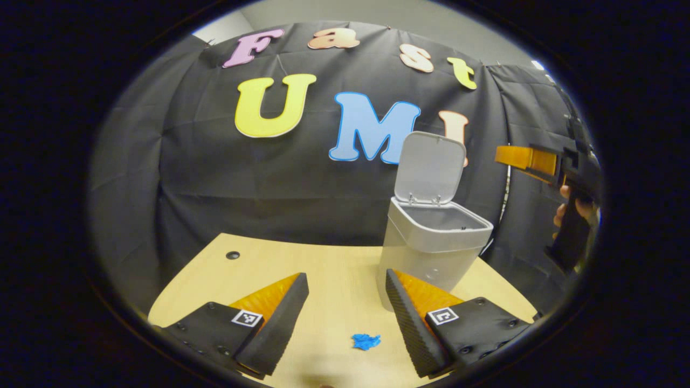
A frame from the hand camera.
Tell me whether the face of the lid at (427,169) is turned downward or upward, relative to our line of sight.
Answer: downward
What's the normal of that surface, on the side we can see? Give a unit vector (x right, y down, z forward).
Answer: (0.02, 0.34, -0.94)
